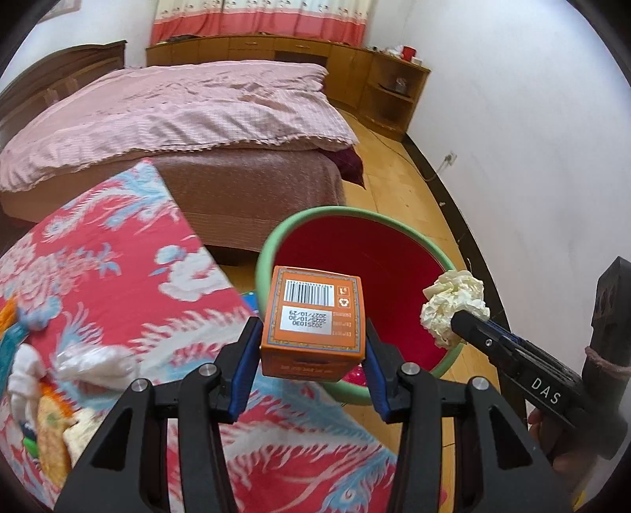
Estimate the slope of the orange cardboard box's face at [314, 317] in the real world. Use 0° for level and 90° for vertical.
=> 3 degrees
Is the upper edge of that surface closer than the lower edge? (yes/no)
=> no
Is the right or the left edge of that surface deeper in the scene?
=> right
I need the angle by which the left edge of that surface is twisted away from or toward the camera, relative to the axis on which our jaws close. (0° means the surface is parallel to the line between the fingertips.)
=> 7 degrees toward
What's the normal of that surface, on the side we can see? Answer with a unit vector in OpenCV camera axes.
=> (0.15, -0.62, -0.77)
